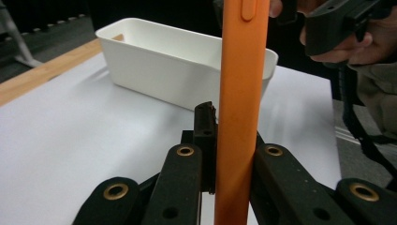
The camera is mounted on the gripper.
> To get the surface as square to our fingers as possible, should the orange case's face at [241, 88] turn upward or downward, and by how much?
Turn it 3 deg down.
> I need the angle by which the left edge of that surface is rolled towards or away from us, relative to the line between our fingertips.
1 deg away.
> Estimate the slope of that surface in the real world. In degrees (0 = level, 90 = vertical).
62 deg.
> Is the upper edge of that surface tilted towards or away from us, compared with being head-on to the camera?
Towards.
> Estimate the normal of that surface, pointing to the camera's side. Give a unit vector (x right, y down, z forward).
x=-0.02, y=0.25, z=-0.97
